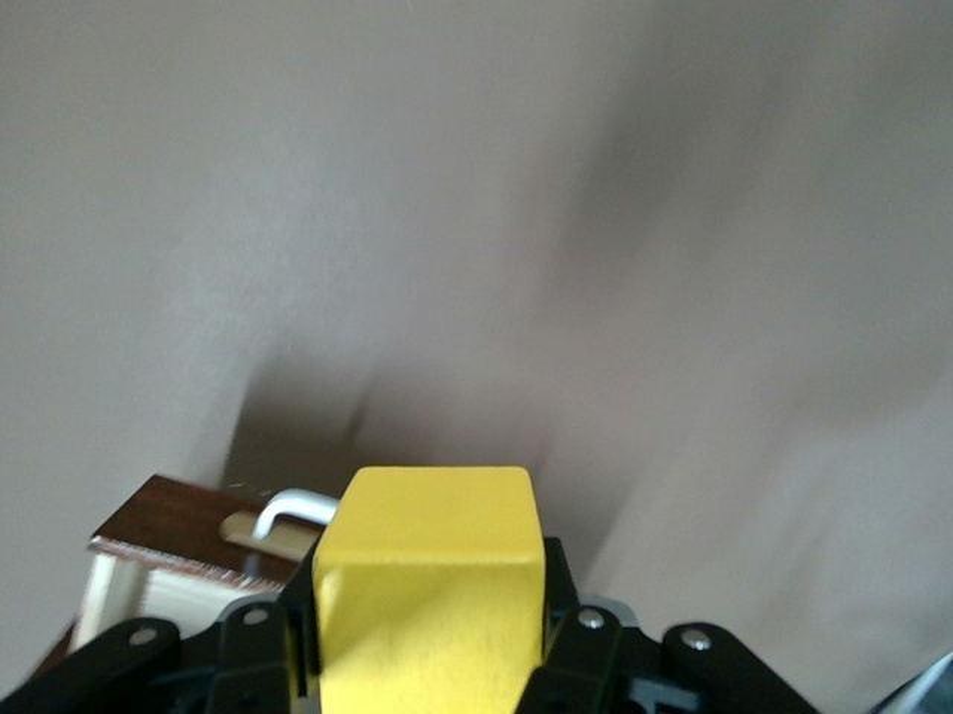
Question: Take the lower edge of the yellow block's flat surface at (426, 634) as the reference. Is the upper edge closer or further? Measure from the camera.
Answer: closer

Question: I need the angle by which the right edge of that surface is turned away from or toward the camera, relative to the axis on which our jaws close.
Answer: away by 1 degree

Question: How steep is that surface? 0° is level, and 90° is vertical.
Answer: 8 degrees

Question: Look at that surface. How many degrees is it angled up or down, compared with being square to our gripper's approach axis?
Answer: down by 3 degrees

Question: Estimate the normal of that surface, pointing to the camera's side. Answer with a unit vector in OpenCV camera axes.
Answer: (0.02, 0.16, -0.99)

